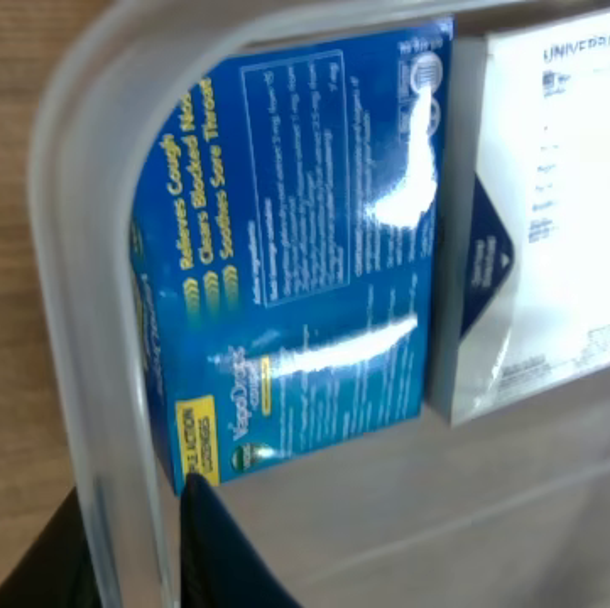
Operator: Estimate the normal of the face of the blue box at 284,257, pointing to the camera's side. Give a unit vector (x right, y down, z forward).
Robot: [0.52, 0.31, -0.80]
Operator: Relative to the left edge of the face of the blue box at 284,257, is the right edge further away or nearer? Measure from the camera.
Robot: further away
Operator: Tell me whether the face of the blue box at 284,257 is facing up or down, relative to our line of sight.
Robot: down
